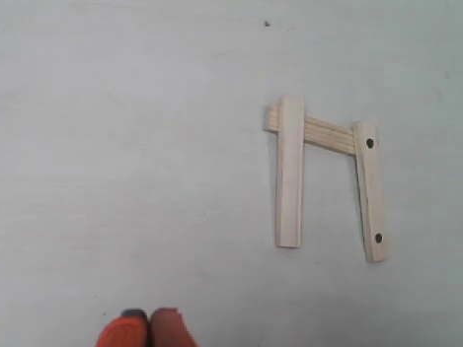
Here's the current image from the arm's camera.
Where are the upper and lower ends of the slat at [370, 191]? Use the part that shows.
[364, 120] and [377, 261]
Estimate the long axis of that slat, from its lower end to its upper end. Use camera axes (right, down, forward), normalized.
x=-0.05, y=-0.97, z=0.23
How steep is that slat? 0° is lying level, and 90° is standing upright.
1 degree
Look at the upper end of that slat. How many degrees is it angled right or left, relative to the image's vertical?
left by 5 degrees
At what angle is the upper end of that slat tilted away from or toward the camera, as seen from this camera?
away by 10 degrees
